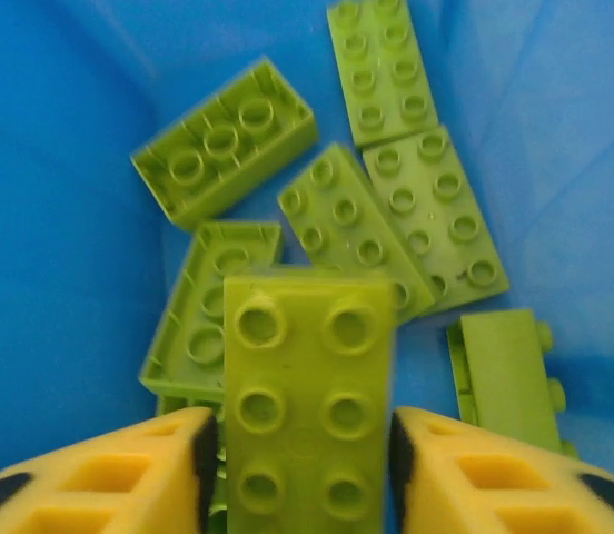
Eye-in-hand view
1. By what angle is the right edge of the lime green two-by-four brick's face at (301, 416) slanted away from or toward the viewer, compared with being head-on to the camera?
toward by 3 degrees
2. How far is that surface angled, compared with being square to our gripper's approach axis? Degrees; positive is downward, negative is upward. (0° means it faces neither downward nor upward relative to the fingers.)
-18
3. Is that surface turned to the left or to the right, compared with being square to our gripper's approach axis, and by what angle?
left by 2 degrees
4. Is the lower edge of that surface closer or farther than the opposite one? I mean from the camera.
farther
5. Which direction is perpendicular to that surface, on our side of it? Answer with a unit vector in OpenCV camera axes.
x=-0.03, y=0.15, z=-0.99
